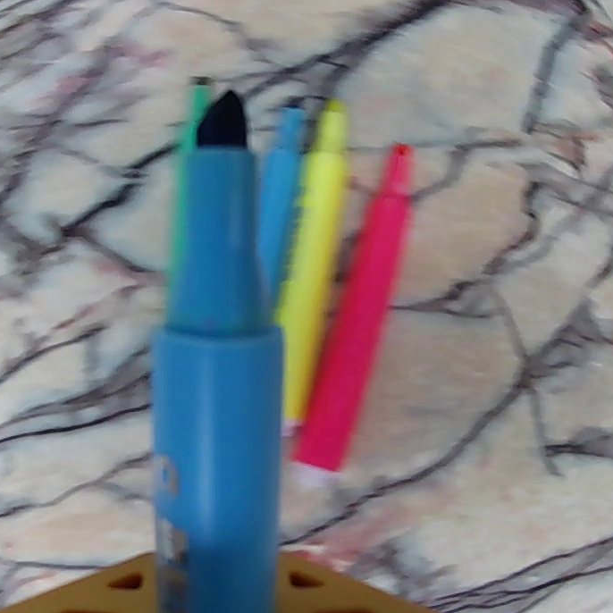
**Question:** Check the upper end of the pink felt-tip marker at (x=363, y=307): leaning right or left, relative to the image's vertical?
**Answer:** right

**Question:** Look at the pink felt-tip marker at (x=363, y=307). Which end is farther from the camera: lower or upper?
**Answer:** the upper end

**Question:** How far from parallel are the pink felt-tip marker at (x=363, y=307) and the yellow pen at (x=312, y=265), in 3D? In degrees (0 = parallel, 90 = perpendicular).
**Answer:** 9 deg

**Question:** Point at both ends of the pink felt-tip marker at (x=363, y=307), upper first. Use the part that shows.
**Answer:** (x=404, y=145) and (x=314, y=467)

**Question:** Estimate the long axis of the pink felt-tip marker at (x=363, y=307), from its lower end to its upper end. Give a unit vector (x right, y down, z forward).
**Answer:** [0.29, -0.93, 0.23]

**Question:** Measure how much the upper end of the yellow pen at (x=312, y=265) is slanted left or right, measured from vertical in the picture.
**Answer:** right by 8 deg

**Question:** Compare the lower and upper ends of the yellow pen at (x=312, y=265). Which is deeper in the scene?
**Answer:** the upper end

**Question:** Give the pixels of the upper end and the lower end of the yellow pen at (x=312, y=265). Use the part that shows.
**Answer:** (x=332, y=100) and (x=287, y=430)

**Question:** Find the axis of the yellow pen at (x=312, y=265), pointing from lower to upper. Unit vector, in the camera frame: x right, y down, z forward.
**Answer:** [0.14, -0.96, 0.23]

